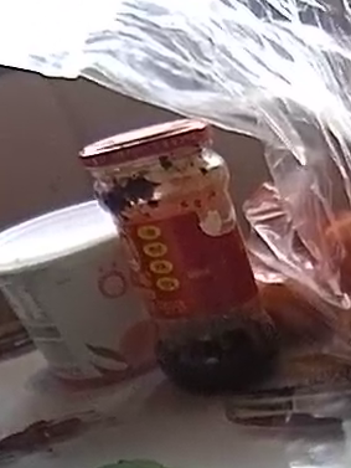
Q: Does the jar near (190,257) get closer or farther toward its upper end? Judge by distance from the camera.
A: closer
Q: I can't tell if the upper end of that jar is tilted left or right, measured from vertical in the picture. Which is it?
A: left
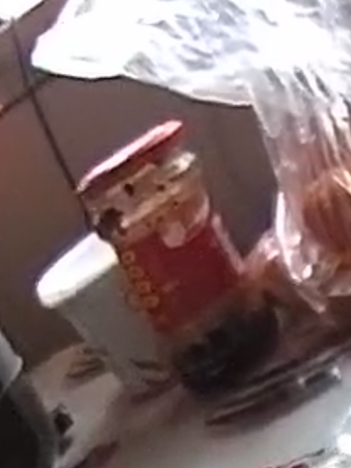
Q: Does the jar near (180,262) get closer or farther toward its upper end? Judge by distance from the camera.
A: closer
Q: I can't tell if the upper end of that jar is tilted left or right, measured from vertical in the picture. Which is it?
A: left
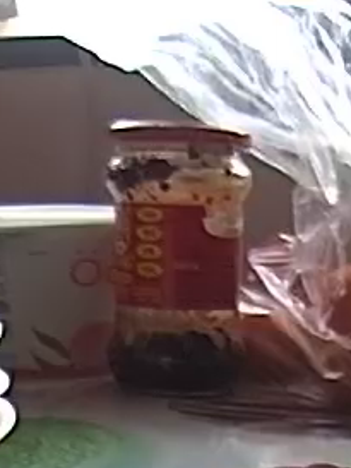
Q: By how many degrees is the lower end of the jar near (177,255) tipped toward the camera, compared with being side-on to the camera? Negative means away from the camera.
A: -5
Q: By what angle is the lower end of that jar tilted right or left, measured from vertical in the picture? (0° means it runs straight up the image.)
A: 4° left
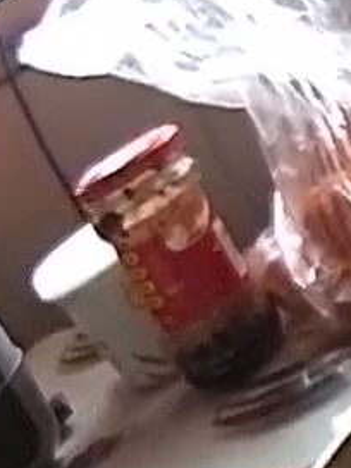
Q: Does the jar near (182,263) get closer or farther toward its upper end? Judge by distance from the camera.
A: closer
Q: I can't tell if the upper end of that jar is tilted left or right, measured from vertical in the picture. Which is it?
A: left
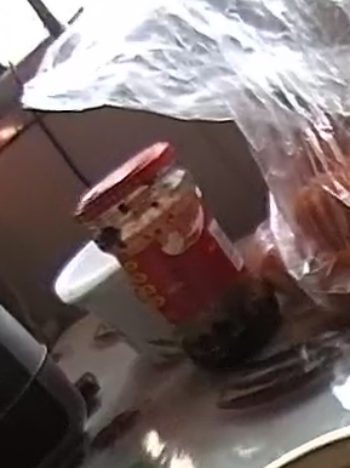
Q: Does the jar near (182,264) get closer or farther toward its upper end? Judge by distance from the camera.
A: closer
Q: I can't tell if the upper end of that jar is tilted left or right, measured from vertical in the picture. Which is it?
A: left
